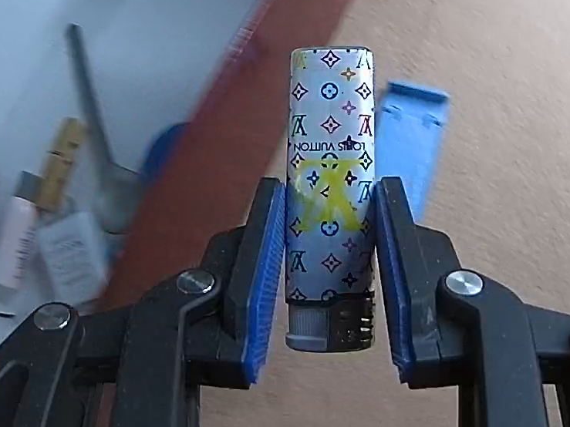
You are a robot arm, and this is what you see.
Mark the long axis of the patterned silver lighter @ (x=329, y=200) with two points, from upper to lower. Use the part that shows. (x=328, y=47) and (x=330, y=352)
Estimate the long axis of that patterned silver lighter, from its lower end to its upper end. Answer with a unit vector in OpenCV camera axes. [0.01, -1.00, 0.07]
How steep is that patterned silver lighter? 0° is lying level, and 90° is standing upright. 9°.
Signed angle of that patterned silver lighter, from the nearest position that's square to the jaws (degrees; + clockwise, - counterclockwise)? -1
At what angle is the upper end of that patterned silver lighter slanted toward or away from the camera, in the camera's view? Away by 6°.
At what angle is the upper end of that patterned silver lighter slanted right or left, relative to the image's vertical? 0°.
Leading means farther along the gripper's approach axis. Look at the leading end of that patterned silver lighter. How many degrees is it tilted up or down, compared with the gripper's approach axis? Up by 54°.
